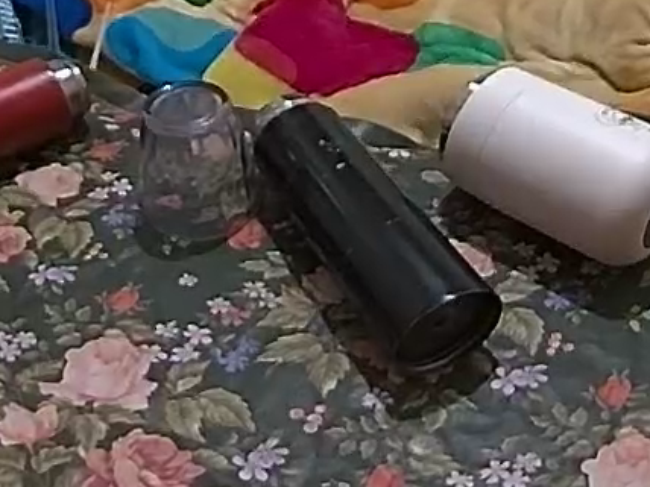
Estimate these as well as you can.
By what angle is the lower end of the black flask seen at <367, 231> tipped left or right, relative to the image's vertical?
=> 37° right
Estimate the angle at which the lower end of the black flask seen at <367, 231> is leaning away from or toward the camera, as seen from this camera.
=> 40° toward
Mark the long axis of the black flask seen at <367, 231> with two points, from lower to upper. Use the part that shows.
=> <462, 355> and <274, 102>
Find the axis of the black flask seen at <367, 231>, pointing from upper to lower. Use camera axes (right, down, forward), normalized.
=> (0.41, 0.65, -0.64)
